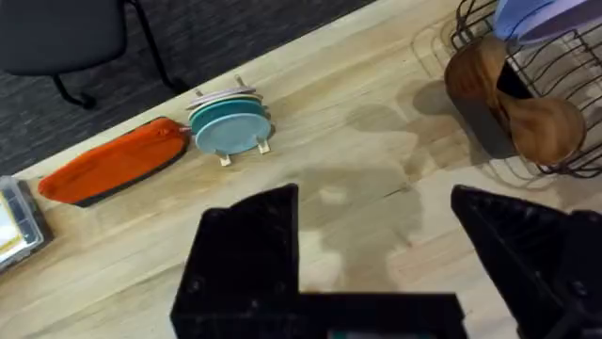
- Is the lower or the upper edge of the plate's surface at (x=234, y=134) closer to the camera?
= upper
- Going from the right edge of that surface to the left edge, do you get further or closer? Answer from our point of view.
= closer
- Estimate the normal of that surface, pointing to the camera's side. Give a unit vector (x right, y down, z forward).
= [0.30, 0.87, -0.38]
